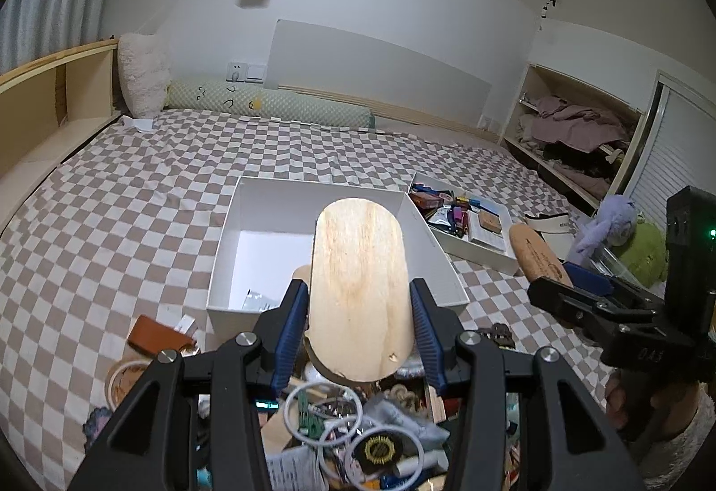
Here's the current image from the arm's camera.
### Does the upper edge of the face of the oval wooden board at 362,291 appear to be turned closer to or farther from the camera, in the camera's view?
farther

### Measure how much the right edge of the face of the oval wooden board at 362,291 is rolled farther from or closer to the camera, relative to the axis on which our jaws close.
9° farther

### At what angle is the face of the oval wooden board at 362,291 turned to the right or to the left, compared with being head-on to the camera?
12° right

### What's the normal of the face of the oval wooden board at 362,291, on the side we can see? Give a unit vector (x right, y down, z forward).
x=0.18, y=-0.53, z=-0.83

